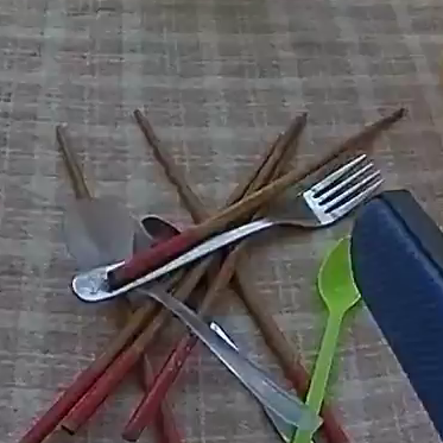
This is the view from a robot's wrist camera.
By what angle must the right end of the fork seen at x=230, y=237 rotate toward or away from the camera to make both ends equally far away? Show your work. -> Ends: right x=382, y=174; left x=73, y=290
Axis, left to right (right, down, forward): [0.79, -0.27, 0.55]
Result: Turn it toward the camera by 36°
